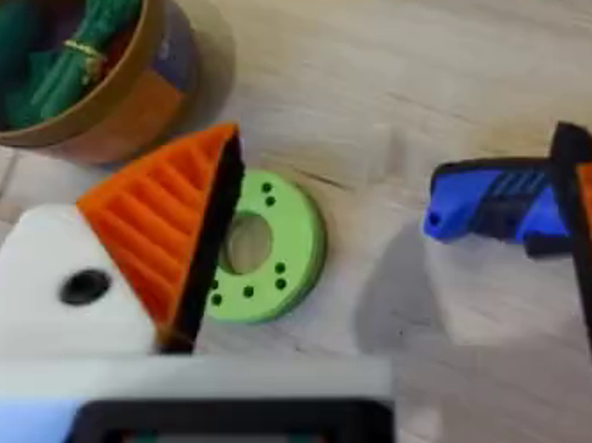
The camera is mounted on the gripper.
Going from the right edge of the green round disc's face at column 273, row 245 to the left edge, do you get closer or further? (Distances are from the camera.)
further
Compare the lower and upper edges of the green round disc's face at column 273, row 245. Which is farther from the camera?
upper
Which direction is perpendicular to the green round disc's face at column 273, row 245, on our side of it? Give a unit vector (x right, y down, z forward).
[-0.30, -0.20, -0.93]
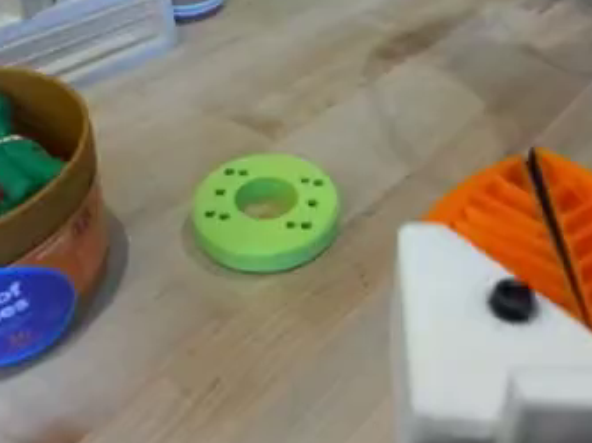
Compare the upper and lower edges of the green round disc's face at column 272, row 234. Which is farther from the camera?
upper
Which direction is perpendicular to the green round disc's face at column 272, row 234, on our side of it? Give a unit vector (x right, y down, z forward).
[-0.03, -0.70, -0.71]
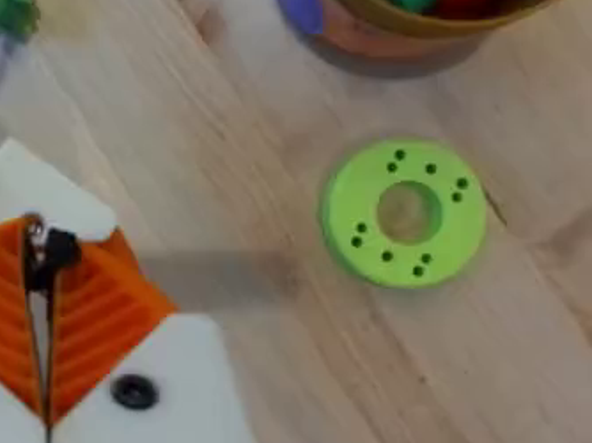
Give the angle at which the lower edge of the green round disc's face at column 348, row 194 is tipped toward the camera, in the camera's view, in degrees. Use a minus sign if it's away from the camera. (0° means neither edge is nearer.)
5
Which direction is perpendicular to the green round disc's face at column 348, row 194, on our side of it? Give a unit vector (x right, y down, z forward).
[0.29, -0.04, -0.96]
